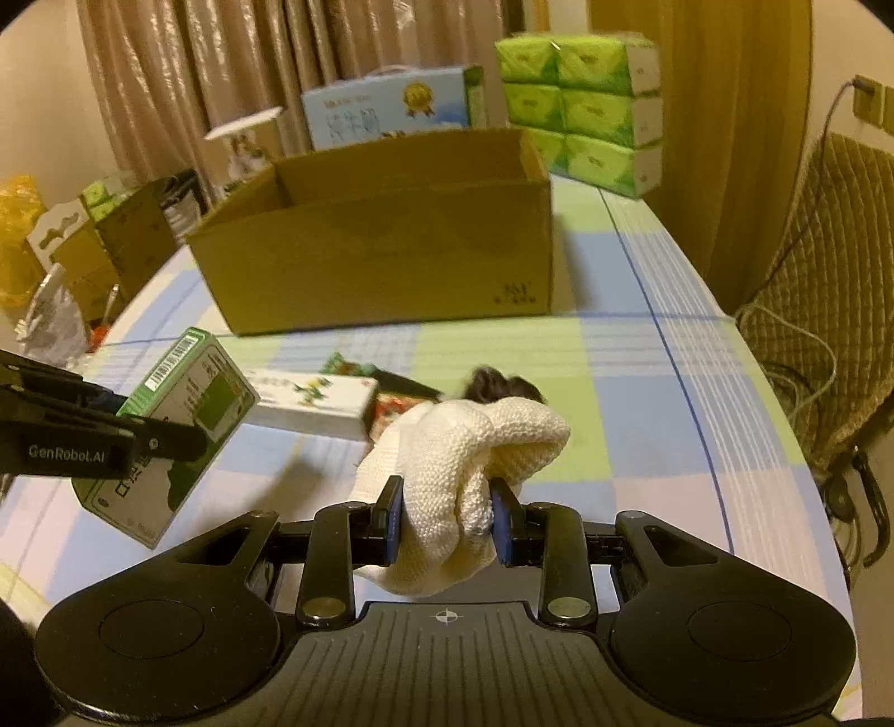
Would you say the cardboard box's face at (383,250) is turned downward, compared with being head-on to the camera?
Yes
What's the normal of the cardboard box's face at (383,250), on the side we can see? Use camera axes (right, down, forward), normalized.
[-0.06, 0.71, -0.70]
